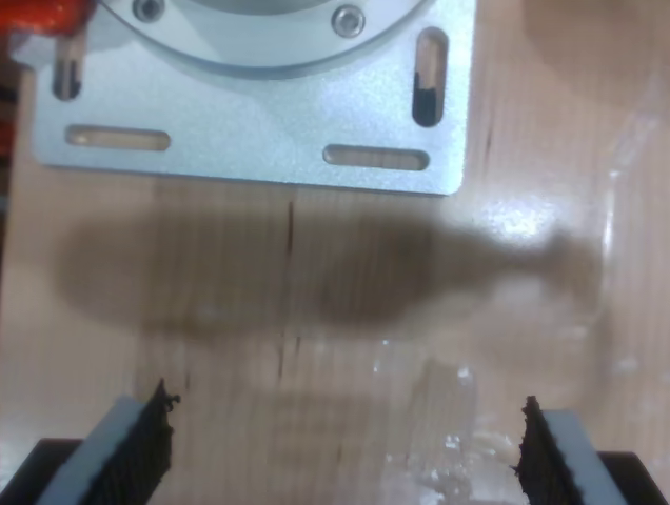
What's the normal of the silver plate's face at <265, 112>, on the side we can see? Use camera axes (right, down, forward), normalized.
(-0.06, 0.04, -1.00)

